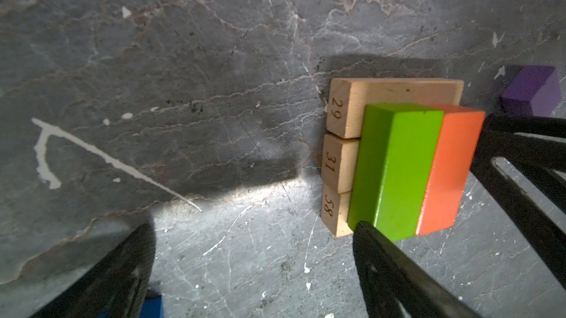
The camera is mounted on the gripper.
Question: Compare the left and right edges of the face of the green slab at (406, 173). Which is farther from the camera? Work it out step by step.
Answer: Normal (right, down, forward): [0.40, 0.40, -0.82]
Result: Right

